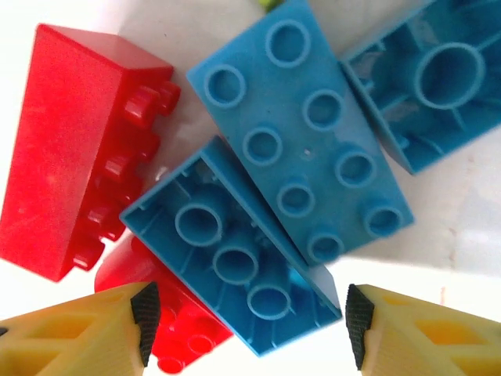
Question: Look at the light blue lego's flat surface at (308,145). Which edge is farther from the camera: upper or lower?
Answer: the lower edge

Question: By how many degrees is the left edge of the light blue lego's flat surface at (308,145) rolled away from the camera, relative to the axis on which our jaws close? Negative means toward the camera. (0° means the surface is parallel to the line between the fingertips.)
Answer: 5

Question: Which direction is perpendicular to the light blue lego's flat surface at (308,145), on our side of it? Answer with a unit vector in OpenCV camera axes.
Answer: (-0.09, 0.37, -0.93)

